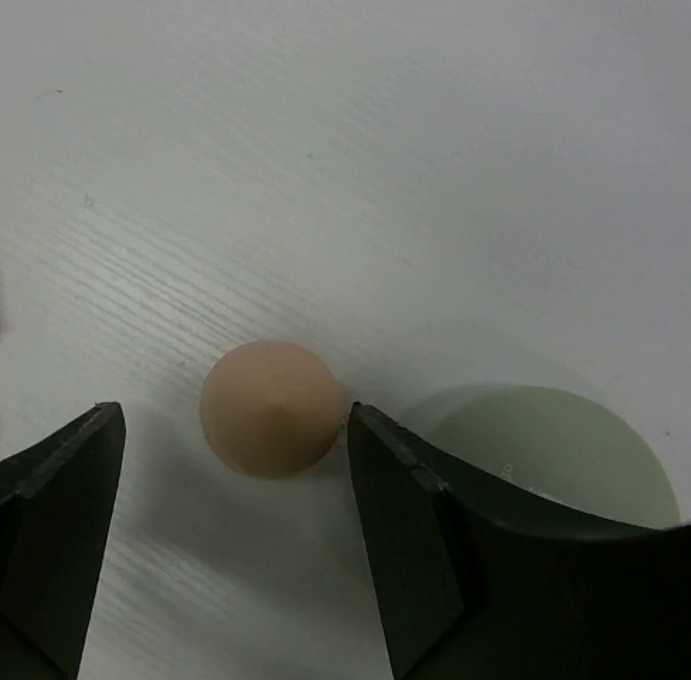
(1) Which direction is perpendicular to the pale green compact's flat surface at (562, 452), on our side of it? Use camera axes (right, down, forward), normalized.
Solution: x=0.18, y=-0.06, z=-0.98
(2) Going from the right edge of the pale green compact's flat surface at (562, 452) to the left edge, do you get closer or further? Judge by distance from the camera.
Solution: Closer.
